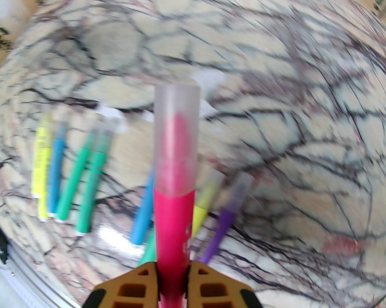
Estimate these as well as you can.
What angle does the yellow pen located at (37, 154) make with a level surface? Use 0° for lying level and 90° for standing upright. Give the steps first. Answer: Ends: lower (34, 197); upper (45, 112)
Axis, upper to lower (right, down, forward): (-0.02, 0.98, -0.20)
Up: (-0.14, -0.17, -0.98)
Result: 2 degrees
